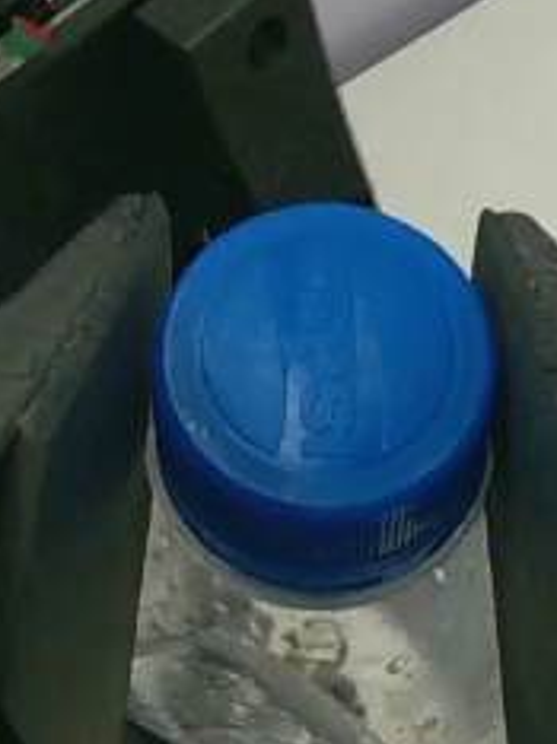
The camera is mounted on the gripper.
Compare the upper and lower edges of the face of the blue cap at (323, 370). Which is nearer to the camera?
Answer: Lower.
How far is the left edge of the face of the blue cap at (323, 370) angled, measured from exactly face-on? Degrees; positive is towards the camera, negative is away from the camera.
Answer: -1
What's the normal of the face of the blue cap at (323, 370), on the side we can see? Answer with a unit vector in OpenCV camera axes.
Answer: (-0.04, -0.44, -0.90)
